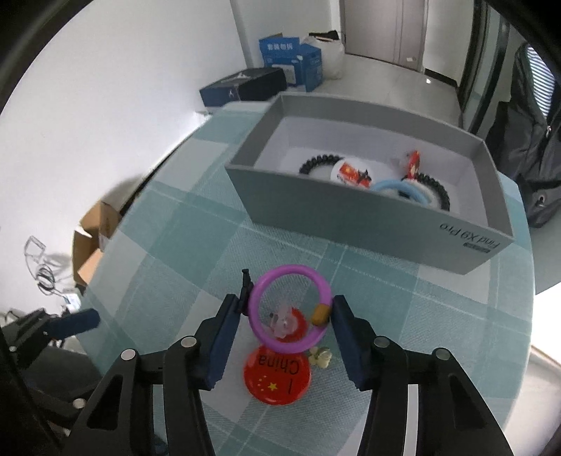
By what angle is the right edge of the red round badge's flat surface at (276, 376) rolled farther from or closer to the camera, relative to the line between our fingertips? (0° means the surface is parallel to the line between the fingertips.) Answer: Closer to the camera by 5°.
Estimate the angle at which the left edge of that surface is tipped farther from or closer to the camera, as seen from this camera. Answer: Farther from the camera by 7°.
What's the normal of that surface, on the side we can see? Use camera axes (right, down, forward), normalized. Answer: x=-0.11, y=-0.53, z=-0.84
